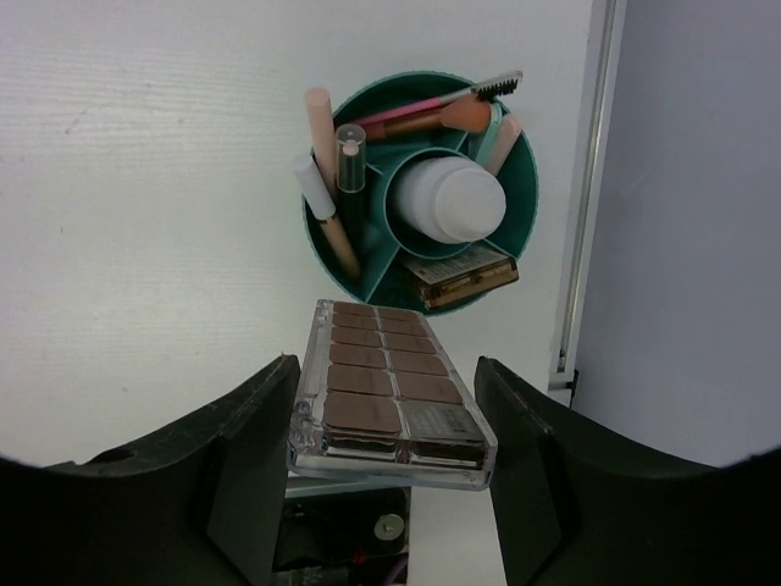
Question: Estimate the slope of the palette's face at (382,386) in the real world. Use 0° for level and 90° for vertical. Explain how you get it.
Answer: Normal (right, down, forward): (0.12, -0.96, -0.25)
Up: (0.20, 0.27, -0.94)
Result: 90 degrees.

